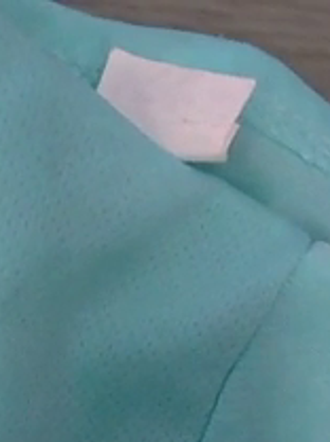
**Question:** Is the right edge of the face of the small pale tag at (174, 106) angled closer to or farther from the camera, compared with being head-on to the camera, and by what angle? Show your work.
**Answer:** Normal (right, down, forward): x=0.07, y=-0.13, z=-0.99
Result: Farther from the camera by 5°.

